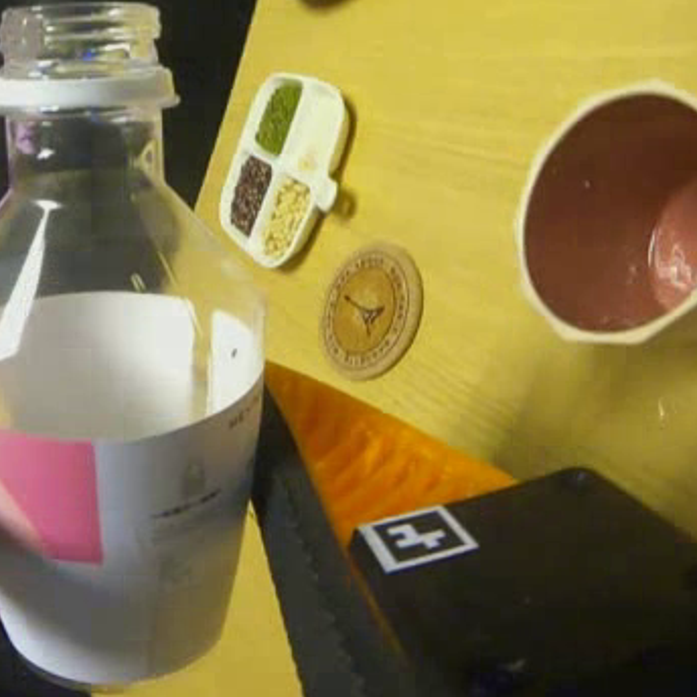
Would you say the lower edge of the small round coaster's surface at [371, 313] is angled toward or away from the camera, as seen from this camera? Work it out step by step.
Normal (right, down, forward): (-0.77, -0.12, -0.62)
Result: Toward.
